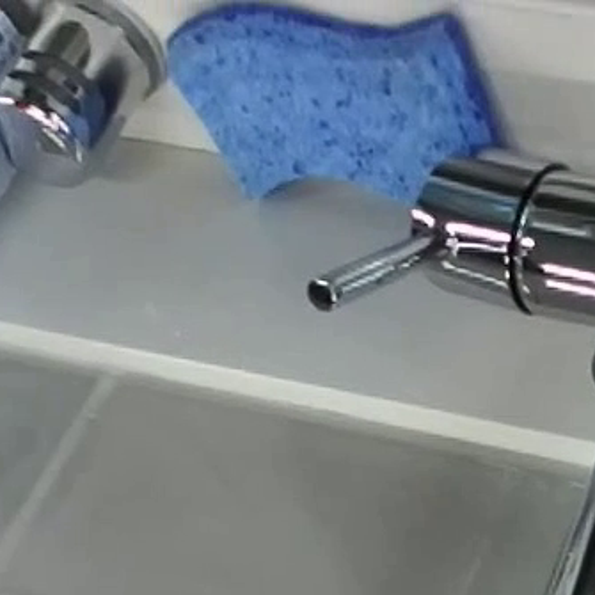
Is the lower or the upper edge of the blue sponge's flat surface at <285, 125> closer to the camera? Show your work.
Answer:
Normal (right, down, forward): [-0.31, 0.74, -0.60]
Result: the upper edge
